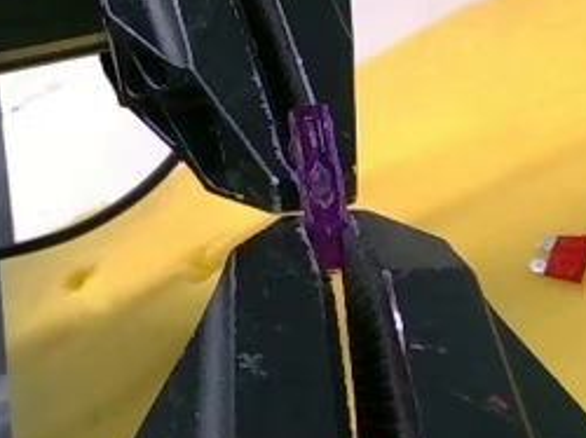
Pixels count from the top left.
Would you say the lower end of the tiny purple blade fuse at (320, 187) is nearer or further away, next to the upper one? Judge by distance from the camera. nearer
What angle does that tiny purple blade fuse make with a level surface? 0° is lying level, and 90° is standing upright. 1°
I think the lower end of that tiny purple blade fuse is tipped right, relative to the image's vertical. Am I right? yep
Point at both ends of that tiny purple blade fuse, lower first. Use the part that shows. (333, 271) and (307, 105)
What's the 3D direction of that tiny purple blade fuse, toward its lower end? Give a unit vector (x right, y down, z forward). x=0.08, y=0.66, z=-0.75
